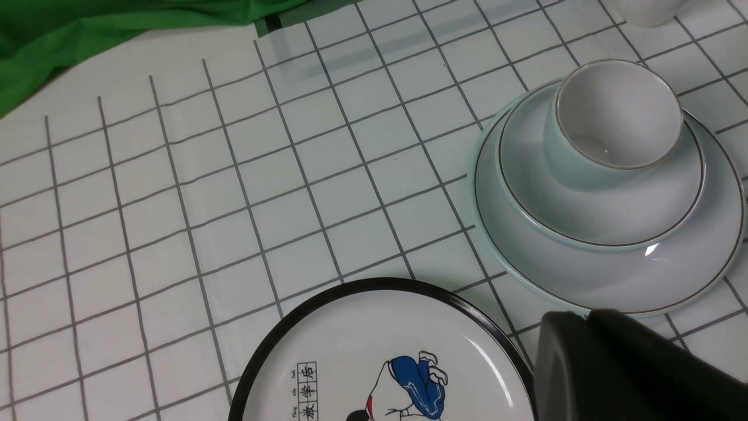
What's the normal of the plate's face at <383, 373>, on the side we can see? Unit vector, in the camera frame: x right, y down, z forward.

(-0.07, -0.36, -0.93)

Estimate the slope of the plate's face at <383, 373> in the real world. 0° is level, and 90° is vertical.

3 degrees.

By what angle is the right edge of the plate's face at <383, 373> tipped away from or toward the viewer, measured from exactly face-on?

Toward by 3 degrees.

